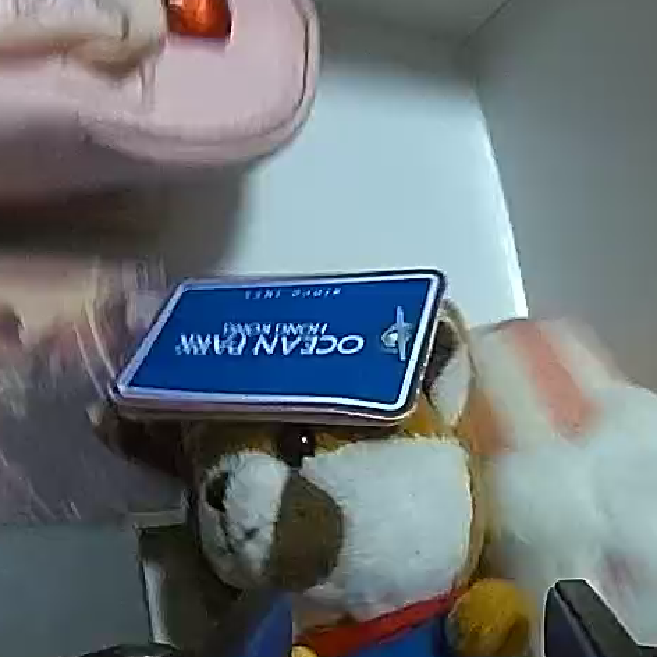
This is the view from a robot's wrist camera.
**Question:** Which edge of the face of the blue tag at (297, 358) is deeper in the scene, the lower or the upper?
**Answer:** upper

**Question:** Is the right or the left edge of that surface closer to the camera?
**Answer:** right

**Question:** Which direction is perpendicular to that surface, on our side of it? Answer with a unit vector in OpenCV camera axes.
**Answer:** x=-0.28, y=-0.68, z=-0.68

